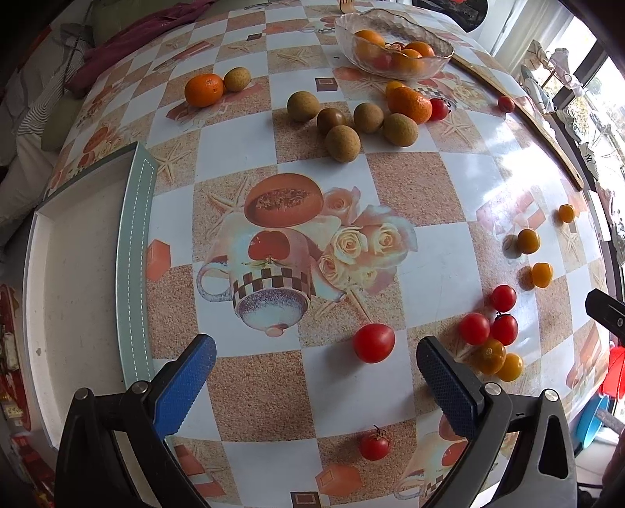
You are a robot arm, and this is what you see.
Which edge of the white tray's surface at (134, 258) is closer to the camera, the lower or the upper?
lower
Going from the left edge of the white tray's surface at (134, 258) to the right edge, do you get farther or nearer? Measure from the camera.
farther
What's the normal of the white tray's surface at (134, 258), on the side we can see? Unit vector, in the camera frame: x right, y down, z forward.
x=0.99, y=-0.13, z=0.10
